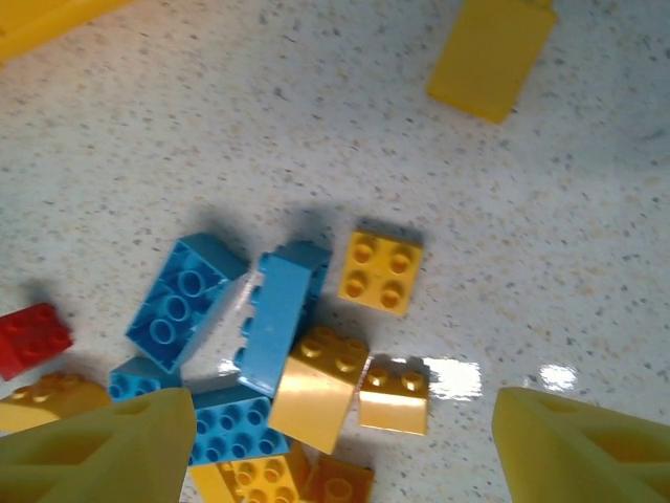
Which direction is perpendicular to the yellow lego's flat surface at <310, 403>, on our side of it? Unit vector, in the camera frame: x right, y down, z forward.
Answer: (-0.26, 0.22, -0.94)
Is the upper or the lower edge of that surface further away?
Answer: Lower
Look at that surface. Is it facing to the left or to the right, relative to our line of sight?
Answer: Left
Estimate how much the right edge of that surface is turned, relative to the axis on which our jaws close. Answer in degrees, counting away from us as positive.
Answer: -14
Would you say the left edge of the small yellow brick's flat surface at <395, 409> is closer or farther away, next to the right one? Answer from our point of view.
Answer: Farther away
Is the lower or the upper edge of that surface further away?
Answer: Lower
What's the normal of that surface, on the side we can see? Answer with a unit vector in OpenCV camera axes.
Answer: (-0.26, 0.20, -0.94)
